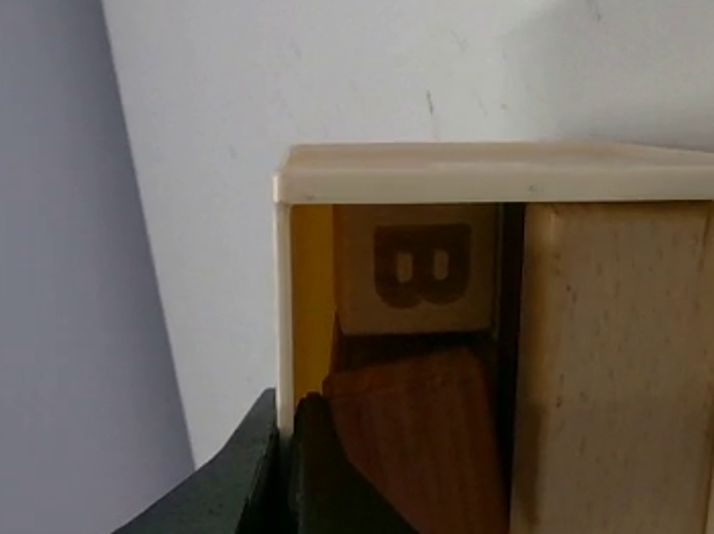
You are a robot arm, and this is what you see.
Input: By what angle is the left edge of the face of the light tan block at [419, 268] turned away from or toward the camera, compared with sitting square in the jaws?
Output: 2 degrees toward the camera
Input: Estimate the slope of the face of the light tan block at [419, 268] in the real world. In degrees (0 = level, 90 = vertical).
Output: 64 degrees
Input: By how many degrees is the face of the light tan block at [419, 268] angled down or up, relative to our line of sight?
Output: 6 degrees down
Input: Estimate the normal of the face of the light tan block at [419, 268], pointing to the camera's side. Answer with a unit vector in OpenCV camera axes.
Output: [0.07, 0.09, -0.99]
